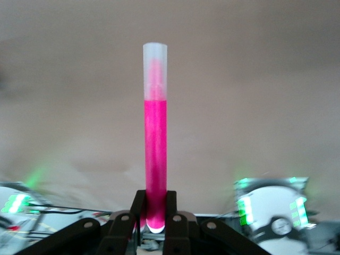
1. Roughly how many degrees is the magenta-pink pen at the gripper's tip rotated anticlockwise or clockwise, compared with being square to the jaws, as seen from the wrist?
0°.
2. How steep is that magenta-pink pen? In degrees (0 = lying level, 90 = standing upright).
35°.
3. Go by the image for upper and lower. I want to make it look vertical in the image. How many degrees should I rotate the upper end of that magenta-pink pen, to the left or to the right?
Turn it 1° right.
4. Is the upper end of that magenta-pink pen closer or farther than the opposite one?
Closer.
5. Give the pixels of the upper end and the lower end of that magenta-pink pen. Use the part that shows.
153,42 and 157,232
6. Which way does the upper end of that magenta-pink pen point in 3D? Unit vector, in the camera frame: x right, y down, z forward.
(-0.01, -0.98, -0.18)
